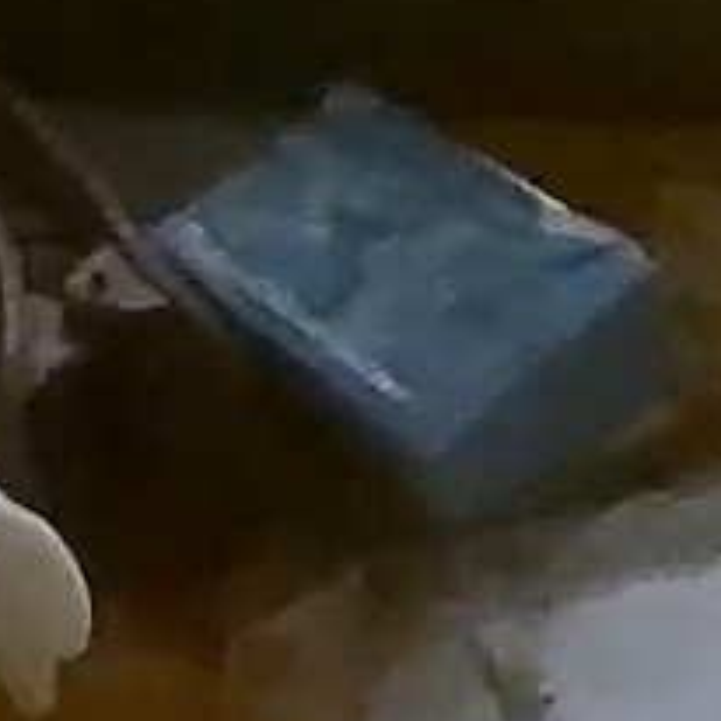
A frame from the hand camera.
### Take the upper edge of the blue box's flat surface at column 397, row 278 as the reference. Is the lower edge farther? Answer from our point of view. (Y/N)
N

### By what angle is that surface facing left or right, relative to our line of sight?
10° left

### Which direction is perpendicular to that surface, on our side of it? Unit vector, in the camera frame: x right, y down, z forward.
(-0.15, -0.61, -0.78)

